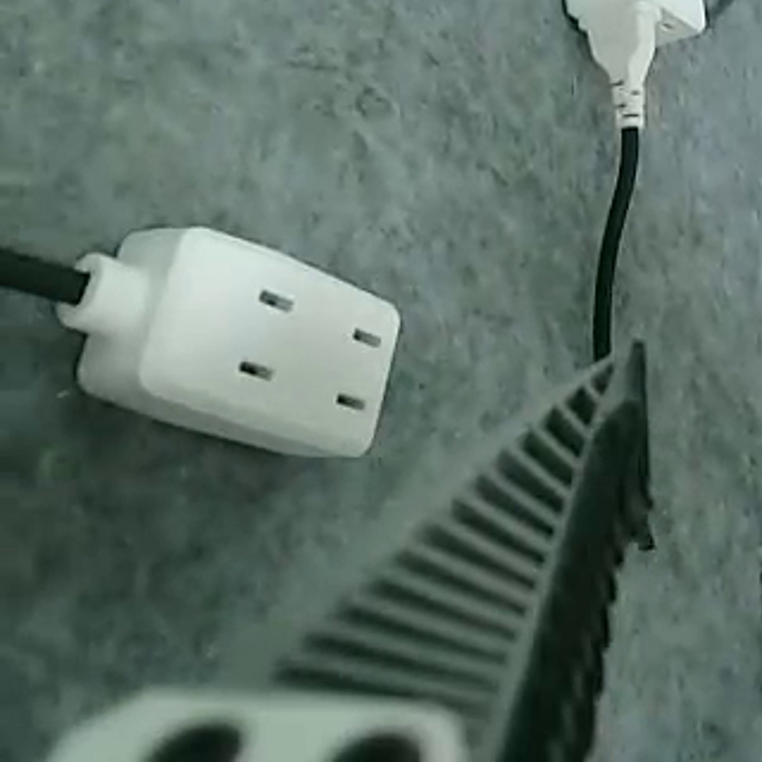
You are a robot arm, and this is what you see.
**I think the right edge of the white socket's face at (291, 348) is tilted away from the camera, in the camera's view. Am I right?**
Yes

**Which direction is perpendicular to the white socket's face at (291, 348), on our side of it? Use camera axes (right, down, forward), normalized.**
x=0.73, y=-0.05, z=-0.68

